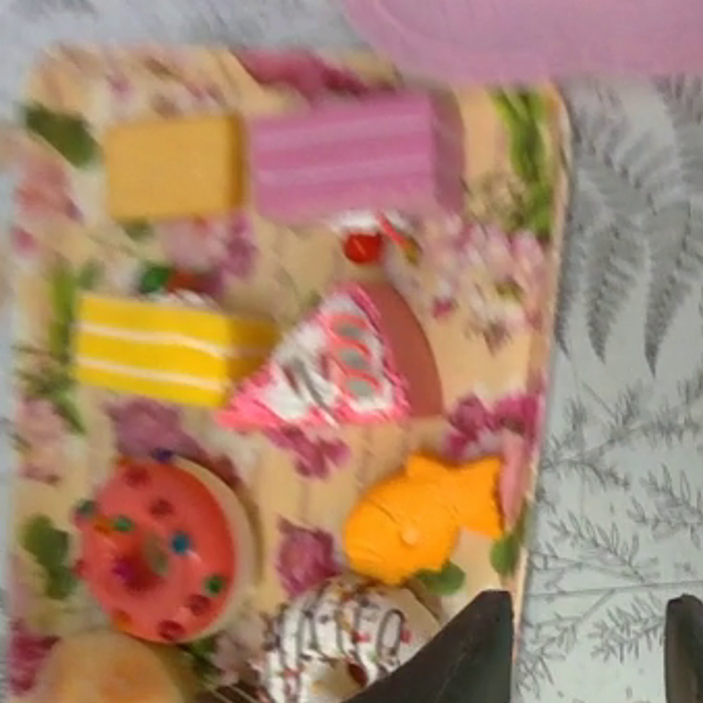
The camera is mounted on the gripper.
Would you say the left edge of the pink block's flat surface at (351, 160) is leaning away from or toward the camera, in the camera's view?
away from the camera

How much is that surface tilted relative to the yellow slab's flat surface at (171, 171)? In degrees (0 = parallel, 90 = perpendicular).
2 deg

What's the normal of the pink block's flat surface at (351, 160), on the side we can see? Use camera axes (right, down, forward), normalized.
x=-0.46, y=-0.04, z=-0.89

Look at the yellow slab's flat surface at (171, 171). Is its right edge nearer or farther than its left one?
nearer

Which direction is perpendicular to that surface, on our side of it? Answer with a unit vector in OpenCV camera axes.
x=-0.49, y=-0.04, z=-0.87

